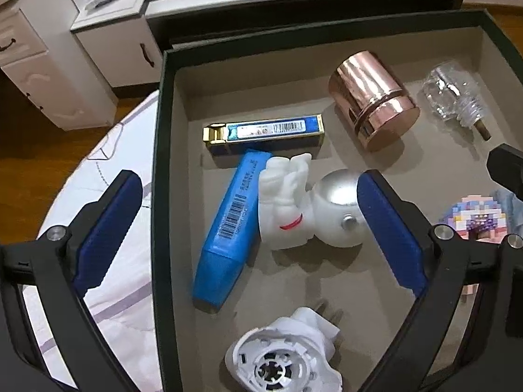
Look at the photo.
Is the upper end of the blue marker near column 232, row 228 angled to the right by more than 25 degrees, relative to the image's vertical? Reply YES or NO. NO
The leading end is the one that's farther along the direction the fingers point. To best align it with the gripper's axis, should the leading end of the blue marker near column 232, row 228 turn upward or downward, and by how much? Turn it downward by 39 degrees
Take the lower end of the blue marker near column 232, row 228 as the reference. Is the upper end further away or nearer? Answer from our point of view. Further away
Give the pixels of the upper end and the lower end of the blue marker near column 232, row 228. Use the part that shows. column 254, row 149 and column 209, row 305
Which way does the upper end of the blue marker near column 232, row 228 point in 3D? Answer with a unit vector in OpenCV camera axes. x=0.23, y=-0.94, z=0.26
